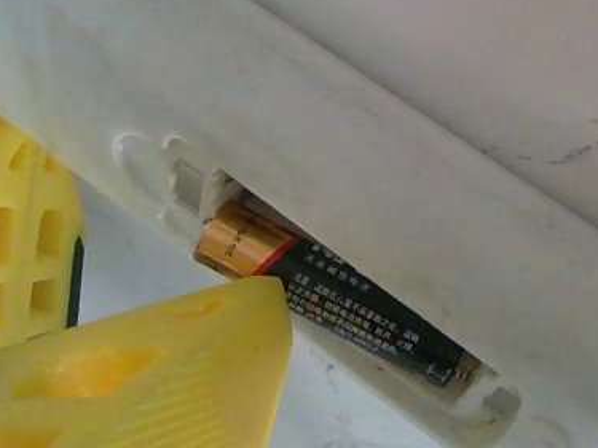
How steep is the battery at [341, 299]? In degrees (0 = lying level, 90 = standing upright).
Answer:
2 degrees.
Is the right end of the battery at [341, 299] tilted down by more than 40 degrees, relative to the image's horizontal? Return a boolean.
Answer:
False
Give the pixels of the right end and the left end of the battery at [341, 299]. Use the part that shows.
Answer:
[471, 379] and [210, 218]
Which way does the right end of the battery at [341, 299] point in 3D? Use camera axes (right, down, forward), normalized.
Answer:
[0.82, 0.53, -0.20]
